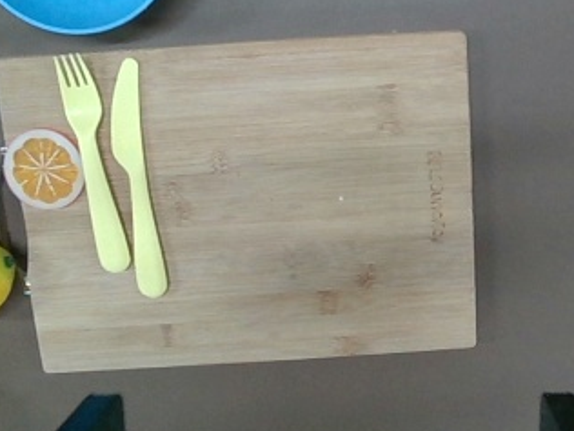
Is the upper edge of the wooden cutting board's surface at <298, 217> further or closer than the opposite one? closer
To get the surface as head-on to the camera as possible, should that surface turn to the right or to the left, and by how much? turn it 5° right
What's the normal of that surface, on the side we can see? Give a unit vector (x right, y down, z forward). x=-0.09, y=0.29, z=-0.95
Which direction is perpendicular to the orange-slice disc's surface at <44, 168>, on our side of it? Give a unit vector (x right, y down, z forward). x=-0.10, y=0.29, z=-0.95
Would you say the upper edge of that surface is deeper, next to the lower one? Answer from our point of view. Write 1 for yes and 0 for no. 0
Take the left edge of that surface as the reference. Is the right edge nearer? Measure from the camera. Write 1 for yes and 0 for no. 1
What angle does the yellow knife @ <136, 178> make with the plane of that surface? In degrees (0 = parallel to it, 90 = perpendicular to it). 0°
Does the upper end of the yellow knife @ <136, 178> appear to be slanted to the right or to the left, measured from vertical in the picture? left
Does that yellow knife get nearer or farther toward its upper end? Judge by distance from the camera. nearer
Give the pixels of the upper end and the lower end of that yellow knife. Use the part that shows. <117, 59> and <155, 297>
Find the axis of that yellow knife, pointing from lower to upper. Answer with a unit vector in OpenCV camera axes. x=-0.12, y=-0.95, z=-0.28
